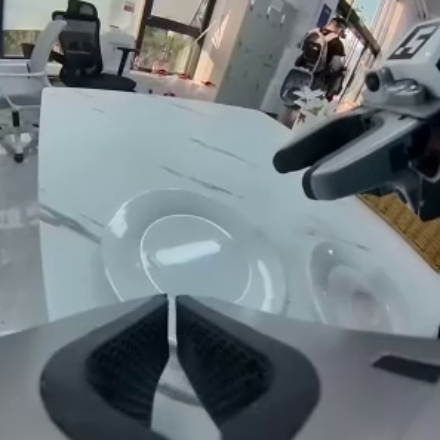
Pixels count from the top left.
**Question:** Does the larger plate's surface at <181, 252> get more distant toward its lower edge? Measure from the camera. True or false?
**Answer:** False

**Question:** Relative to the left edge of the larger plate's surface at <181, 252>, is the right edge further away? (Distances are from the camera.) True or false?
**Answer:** True

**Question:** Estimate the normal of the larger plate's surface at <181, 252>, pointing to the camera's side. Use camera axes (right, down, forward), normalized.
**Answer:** (0.39, -0.68, -0.62)

